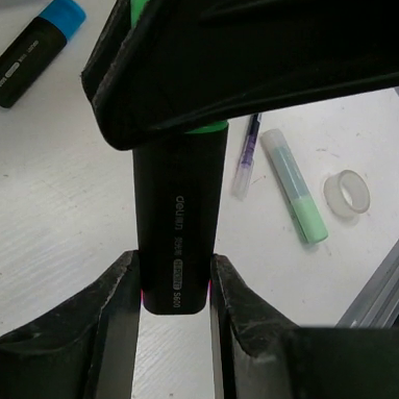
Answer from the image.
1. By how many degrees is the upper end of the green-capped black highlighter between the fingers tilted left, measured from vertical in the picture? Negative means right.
-2
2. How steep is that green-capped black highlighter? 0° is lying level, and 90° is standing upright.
41°.
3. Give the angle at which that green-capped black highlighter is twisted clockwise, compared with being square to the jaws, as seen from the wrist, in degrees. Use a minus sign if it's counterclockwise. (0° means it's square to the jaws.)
3
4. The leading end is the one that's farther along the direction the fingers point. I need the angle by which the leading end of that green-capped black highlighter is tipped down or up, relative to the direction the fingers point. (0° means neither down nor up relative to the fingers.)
67° up.
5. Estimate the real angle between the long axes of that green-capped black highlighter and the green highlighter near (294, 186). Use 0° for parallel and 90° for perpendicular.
43°.
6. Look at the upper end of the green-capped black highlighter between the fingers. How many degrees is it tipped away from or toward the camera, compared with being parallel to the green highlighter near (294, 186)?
37° toward.
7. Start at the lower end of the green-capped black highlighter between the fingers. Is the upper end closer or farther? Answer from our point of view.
Closer.
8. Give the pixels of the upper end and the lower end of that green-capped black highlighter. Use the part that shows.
(180, 118) and (173, 315)
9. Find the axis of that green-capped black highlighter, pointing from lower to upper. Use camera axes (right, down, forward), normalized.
[0.06, -0.90, -0.43]
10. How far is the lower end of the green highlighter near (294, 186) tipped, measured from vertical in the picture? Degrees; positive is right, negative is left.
23
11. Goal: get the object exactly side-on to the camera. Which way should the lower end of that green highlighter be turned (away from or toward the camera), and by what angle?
Turn it 7° away from the camera.
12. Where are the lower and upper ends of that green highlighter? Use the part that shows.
(318, 242) and (270, 130)
